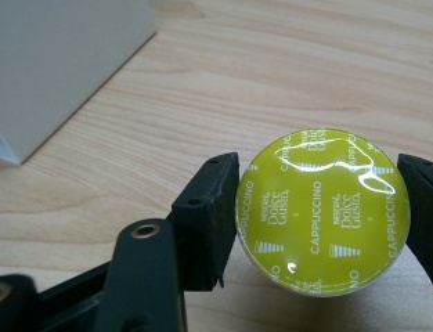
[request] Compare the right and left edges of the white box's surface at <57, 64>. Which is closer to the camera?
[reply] left
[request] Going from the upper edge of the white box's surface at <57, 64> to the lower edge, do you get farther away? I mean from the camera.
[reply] yes
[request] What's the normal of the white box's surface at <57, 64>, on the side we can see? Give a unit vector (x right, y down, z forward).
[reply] [0.89, 0.27, -0.37]
